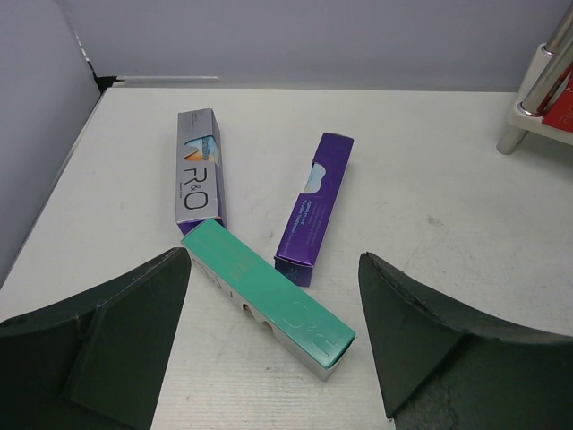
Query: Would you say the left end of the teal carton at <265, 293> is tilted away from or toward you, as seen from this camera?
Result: away
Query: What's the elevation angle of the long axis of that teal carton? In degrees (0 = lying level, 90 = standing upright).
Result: 1 degree
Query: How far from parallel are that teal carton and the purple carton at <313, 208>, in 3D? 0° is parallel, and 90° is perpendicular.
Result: 65 degrees
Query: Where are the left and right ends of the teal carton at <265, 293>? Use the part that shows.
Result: <194, 227> and <339, 362>
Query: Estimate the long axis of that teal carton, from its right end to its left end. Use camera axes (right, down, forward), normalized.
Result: x=-0.72, y=-0.56, z=0.41
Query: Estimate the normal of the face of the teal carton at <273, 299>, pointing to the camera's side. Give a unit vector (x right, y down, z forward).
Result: x=-0.03, y=-0.57, z=-0.82
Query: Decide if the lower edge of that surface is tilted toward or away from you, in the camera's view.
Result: toward
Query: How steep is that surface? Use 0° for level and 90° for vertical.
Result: 2 degrees
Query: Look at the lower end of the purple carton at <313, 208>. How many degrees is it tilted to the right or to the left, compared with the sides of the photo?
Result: left by 20 degrees
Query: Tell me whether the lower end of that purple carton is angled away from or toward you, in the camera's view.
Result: toward
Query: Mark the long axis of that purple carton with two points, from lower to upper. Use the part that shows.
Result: <286, 281> and <341, 135>
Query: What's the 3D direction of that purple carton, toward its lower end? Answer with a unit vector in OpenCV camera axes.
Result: x=-0.33, y=0.77, z=-0.55
